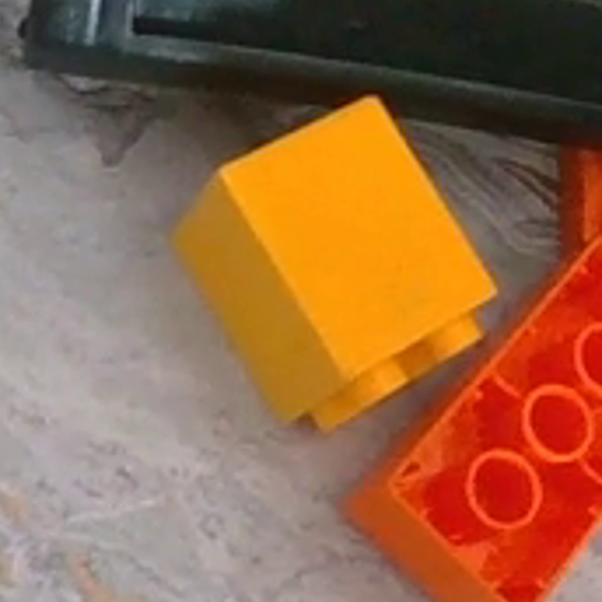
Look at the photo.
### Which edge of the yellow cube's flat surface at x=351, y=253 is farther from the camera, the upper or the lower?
upper

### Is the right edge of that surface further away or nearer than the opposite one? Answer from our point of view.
further away

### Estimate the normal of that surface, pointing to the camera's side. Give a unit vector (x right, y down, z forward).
(0.31, -0.30, -0.90)

